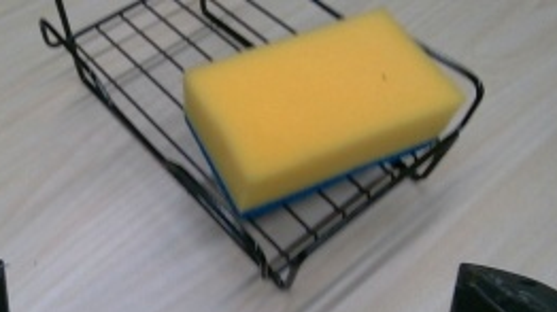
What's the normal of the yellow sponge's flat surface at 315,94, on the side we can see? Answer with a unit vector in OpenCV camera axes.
[0.13, -0.58, -0.80]
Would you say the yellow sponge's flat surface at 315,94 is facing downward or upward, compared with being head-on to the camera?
up
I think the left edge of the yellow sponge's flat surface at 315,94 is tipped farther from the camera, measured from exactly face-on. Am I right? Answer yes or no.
no
